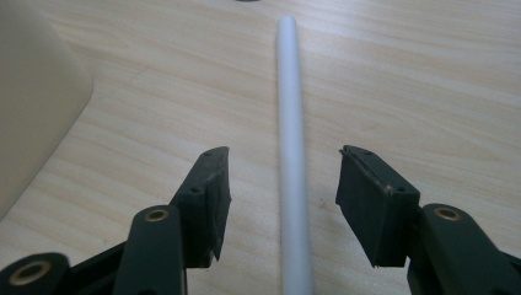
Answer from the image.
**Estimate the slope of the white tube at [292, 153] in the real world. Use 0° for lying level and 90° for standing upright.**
1 degree

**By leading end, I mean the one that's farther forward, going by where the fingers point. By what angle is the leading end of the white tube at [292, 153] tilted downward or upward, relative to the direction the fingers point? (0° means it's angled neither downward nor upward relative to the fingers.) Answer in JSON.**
{"direction": "up", "degrees": 48}

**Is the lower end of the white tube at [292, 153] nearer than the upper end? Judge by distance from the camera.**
yes

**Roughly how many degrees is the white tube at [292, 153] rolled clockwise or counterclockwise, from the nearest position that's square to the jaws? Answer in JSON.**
{"direction": "none", "degrees": 0}

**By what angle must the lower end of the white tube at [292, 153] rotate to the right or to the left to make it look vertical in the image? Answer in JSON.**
{"turn": "left", "degrees": 3}

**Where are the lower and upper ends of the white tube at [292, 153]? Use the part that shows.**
[298, 294] and [286, 16]

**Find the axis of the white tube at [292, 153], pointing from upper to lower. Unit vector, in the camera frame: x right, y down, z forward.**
(-0.01, 0.92, -0.40)

